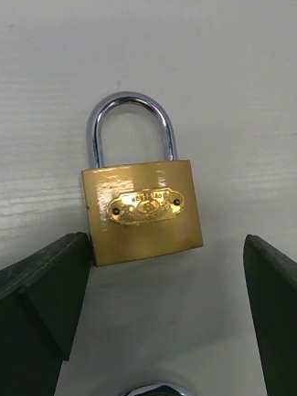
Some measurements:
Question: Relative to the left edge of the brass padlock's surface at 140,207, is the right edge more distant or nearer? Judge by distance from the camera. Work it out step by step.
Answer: Normal (right, down, forward): [0.26, -0.09, -0.96]
Result: More distant.

